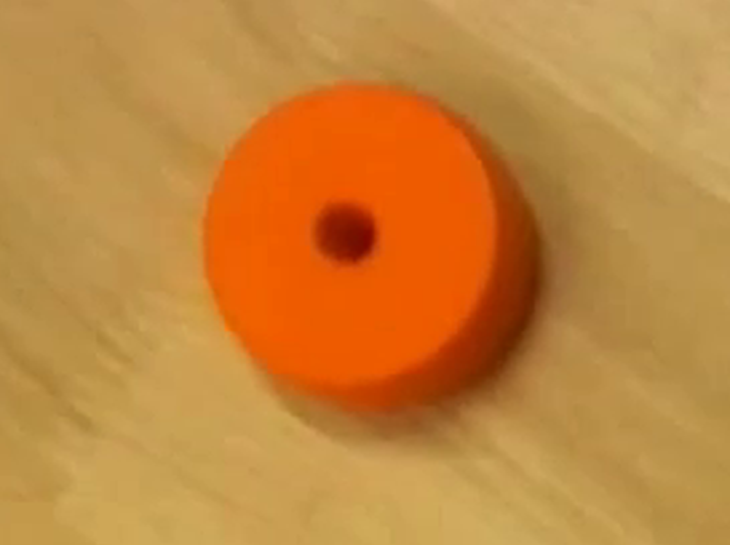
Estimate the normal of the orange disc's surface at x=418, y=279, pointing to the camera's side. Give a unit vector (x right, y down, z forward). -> [-0.42, -0.27, -0.87]
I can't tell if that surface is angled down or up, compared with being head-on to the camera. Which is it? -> up
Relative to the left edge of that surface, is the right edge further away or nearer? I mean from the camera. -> nearer
